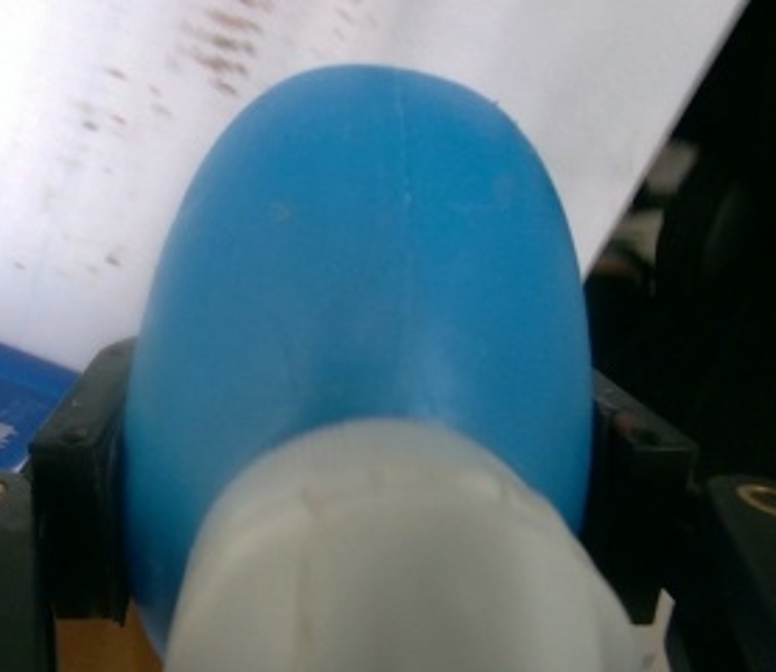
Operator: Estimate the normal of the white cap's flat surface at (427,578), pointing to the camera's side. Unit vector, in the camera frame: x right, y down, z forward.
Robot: [0.13, -0.52, -0.84]
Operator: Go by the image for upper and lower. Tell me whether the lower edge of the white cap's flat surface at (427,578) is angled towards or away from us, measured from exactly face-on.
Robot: towards us
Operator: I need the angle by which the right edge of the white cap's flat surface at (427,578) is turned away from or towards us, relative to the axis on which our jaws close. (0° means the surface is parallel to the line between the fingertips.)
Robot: 2 degrees towards us
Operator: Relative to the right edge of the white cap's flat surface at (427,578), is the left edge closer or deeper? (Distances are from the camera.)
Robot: closer
